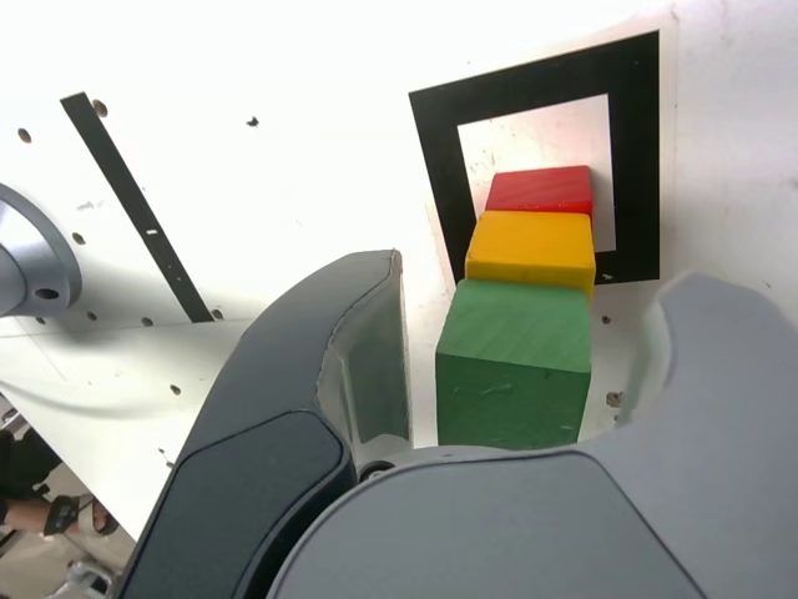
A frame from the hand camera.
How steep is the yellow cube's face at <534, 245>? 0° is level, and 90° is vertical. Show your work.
Normal (right, down, forward): x=-0.10, y=-0.83, z=-0.55
Up: x=-0.26, y=0.55, z=-0.79
Result: 90°

